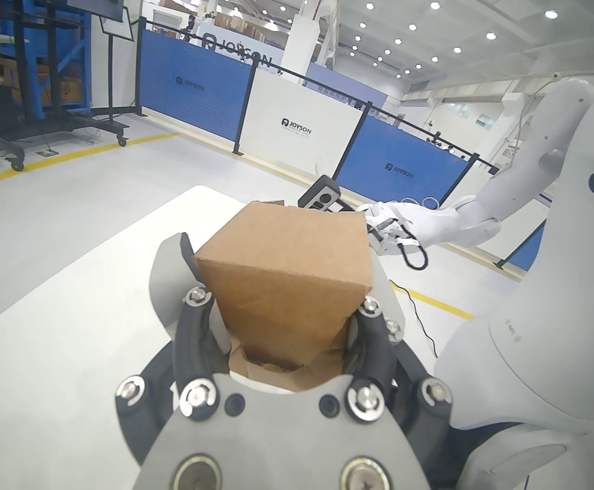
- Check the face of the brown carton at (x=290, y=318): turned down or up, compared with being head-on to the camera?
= down
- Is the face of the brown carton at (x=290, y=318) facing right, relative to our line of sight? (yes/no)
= no
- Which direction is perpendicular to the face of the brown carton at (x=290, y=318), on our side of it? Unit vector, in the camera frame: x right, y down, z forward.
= x=-0.18, y=0.50, z=-0.85
